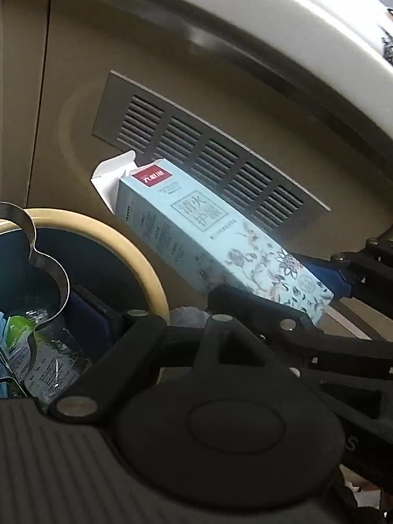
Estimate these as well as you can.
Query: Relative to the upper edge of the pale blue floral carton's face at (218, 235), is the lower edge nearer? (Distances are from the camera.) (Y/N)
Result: Y
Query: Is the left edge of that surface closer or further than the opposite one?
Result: closer
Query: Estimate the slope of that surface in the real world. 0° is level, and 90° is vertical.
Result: 17 degrees
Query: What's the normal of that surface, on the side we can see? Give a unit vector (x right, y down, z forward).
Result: (0.28, -0.61, -0.74)
